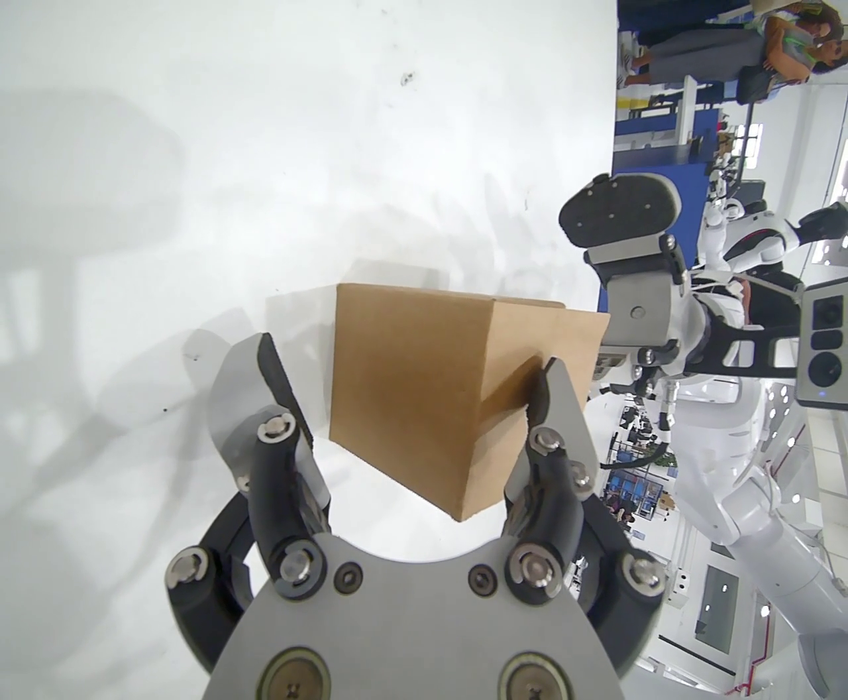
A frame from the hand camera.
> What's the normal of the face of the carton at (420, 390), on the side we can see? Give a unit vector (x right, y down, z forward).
[-0.61, 0.09, -0.79]
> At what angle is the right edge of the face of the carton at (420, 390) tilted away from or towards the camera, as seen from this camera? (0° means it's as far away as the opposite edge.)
39 degrees towards the camera
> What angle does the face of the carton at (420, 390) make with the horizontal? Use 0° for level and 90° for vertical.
88 degrees
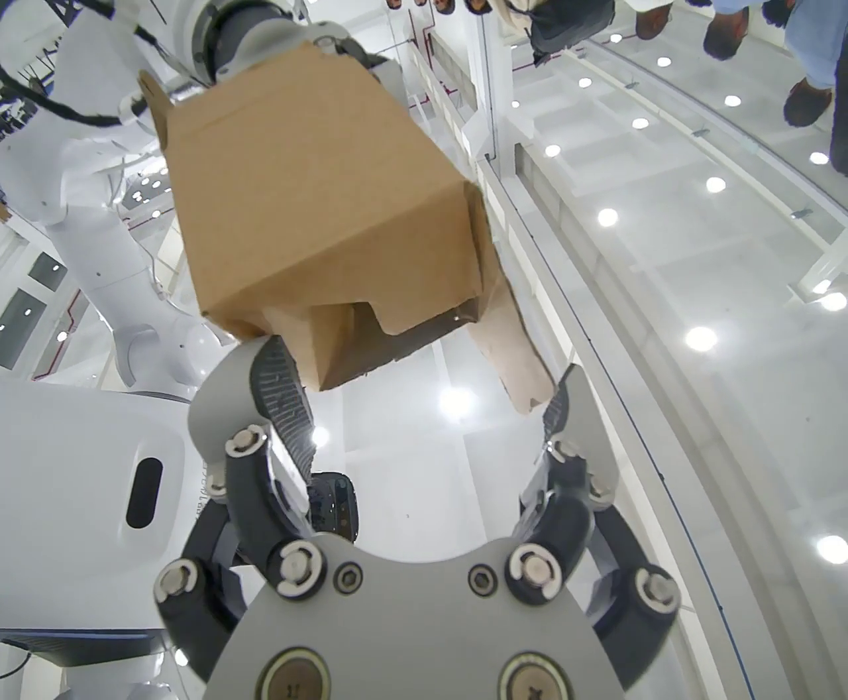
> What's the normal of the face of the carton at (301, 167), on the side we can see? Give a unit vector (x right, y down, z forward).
[-0.07, -0.33, -0.94]
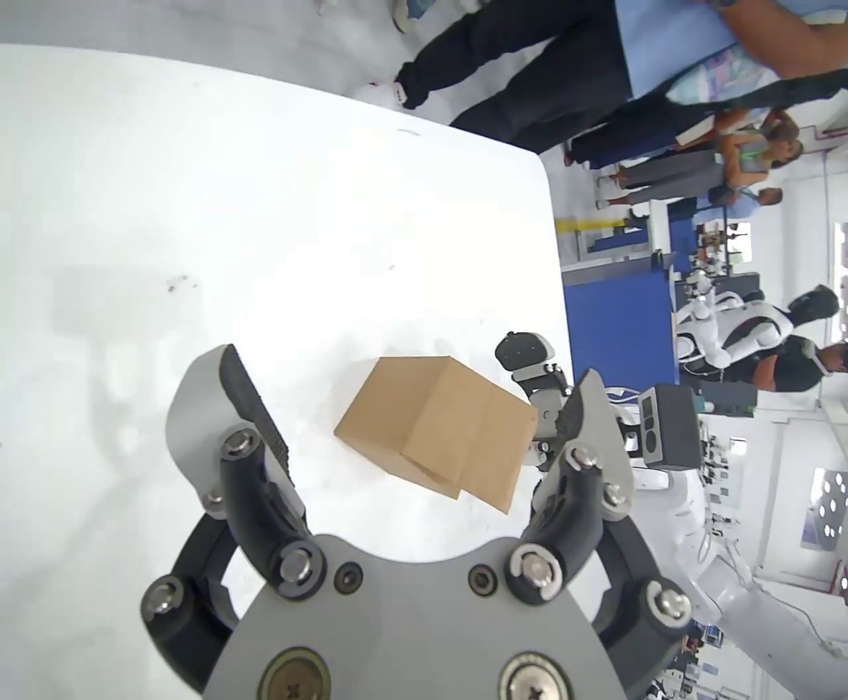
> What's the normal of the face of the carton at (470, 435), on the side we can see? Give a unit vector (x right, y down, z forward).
[0.40, -0.24, -0.88]
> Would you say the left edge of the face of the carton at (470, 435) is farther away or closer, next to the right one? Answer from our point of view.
Closer
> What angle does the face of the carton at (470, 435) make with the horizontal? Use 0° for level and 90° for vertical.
26 degrees
